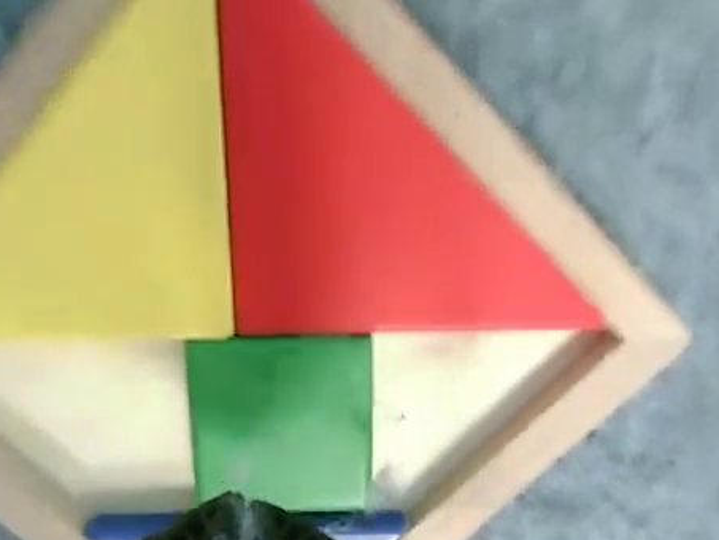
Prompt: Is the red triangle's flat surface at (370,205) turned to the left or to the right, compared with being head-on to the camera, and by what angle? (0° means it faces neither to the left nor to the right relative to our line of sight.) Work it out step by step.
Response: Normal (right, down, forward): (0.09, 0.16, -0.98)
Result: Right by 6 degrees

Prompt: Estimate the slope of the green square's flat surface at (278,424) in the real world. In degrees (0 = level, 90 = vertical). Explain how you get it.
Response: Normal (right, down, forward): (0.05, 0.12, -0.99)
Up: (0.07, 0.14, -0.99)
Result: 1 degree

